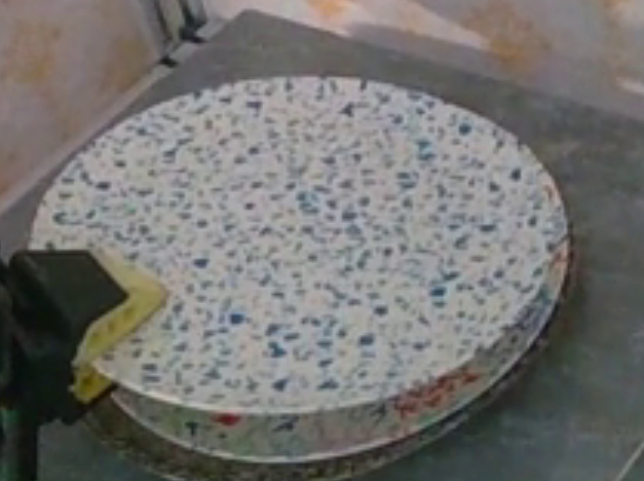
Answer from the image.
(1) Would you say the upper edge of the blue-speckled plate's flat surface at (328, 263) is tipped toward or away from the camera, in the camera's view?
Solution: Away
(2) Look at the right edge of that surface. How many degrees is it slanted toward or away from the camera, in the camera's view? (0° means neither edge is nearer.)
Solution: Toward by 6 degrees
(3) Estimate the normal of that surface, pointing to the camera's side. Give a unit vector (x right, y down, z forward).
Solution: (-0.07, -0.76, -0.64)
